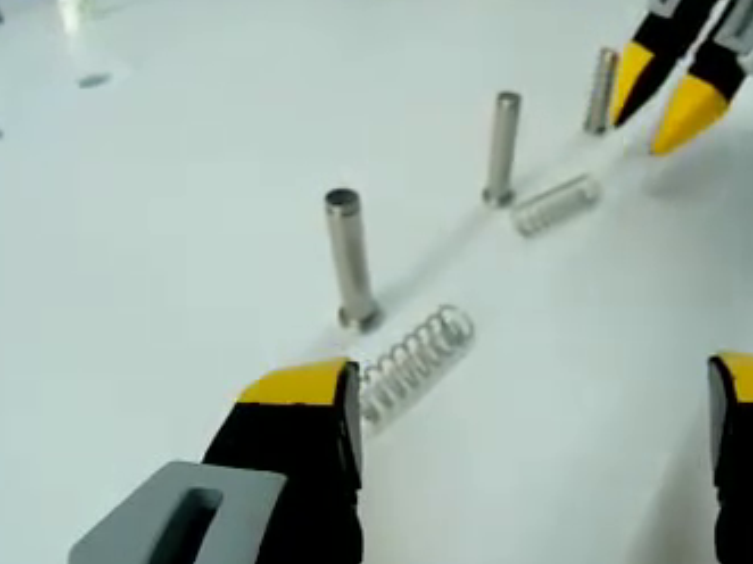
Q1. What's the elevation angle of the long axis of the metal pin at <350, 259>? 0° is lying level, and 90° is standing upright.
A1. 89 degrees.

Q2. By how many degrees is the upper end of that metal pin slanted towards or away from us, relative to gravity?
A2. 0 degrees.

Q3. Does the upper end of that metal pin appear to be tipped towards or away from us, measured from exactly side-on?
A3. Towards.

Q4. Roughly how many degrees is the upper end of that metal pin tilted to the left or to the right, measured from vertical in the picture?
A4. Left by 9 degrees.

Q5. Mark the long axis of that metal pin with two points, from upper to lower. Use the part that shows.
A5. <340, 189> and <362, 329>

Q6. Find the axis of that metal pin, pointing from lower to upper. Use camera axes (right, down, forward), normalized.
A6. x=-0.07, y=-0.68, z=-0.73

